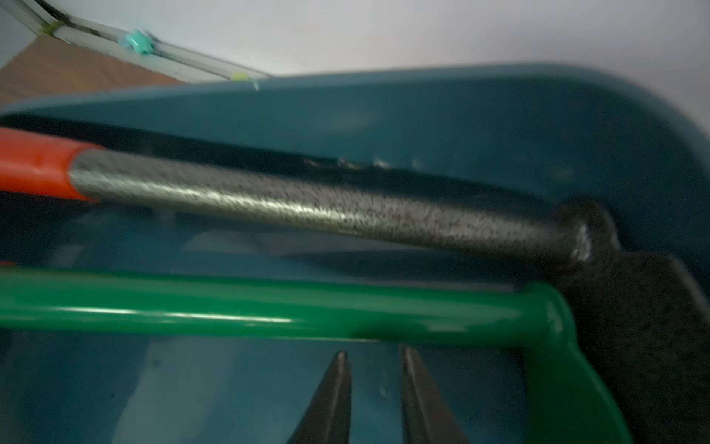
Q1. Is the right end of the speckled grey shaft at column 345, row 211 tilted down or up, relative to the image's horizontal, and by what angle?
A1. 8° down.

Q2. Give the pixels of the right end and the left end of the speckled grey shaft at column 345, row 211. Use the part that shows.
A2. column 577, row 246 and column 69, row 170

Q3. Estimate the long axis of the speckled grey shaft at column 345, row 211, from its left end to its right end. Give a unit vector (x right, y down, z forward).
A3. (0.99, 0.14, -0.07)

